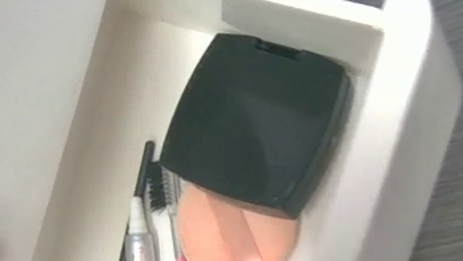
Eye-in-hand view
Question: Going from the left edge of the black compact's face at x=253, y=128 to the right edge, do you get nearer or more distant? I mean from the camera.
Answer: nearer

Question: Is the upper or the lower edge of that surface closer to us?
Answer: the lower edge

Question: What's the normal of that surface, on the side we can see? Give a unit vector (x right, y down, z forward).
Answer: [-0.42, -0.33, -0.85]

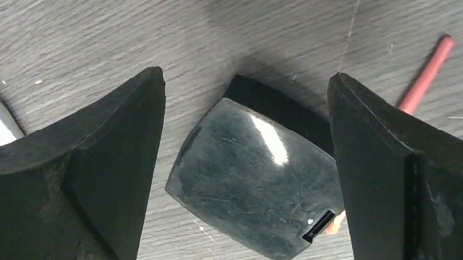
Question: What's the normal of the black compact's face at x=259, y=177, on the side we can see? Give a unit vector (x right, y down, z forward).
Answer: [-0.28, 0.56, -0.78]

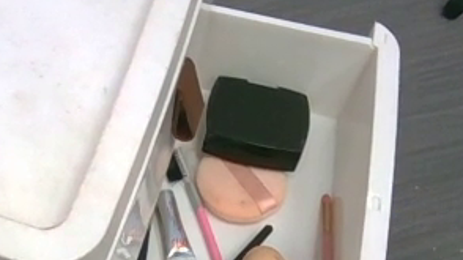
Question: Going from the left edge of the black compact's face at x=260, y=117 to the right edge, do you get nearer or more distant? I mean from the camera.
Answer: more distant

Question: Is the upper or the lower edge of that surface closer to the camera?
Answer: the lower edge

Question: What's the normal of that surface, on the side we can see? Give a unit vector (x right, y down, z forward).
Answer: [0.21, -0.73, -0.65]

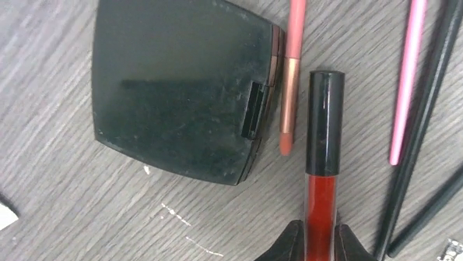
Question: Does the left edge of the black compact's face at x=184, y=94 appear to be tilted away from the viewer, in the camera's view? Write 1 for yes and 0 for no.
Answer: 1

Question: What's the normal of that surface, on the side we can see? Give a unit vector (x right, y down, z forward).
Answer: [-0.35, 0.14, -0.93]

